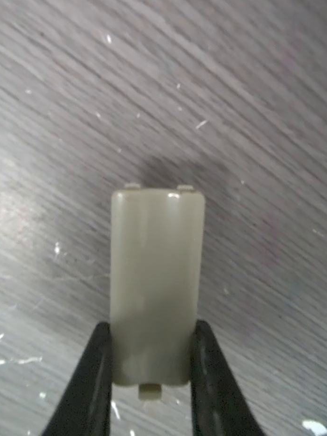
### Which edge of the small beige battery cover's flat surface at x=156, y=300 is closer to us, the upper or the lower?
The upper edge

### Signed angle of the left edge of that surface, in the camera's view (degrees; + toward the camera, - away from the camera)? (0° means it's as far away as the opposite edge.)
5

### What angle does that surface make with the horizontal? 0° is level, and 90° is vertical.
5 degrees

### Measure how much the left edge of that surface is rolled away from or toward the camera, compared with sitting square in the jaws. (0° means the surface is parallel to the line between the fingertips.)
2 degrees toward the camera

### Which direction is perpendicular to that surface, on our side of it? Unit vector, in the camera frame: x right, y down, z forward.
(0.09, 0.34, -0.94)

